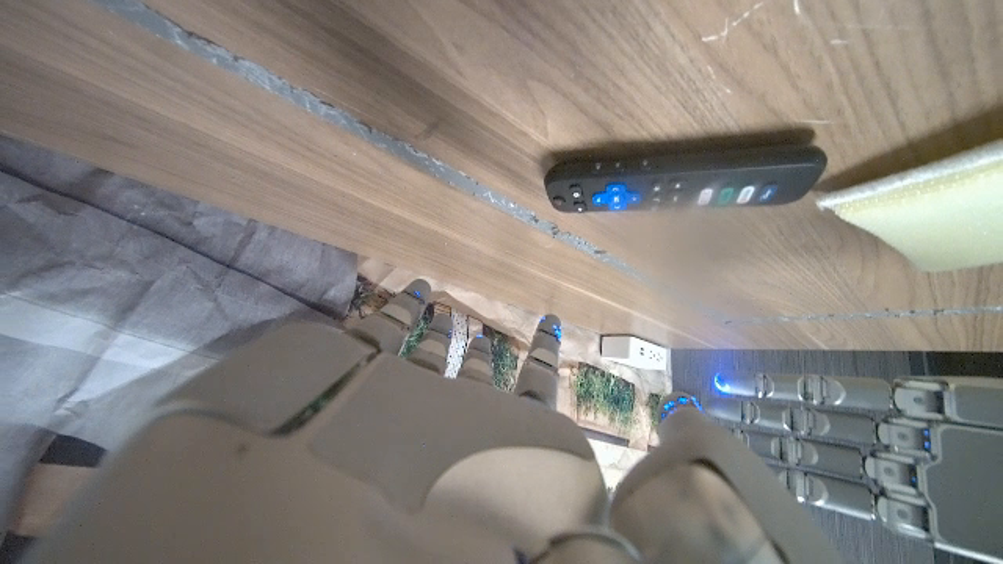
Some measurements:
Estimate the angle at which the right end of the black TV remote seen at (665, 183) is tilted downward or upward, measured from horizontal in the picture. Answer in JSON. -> {"direction": "up", "degrees": 4}
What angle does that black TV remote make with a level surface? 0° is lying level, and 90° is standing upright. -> 1 deg.
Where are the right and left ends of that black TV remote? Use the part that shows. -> (823, 173) and (546, 191)
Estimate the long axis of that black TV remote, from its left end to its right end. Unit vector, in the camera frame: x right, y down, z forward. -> (0.91, 0.03, -0.41)
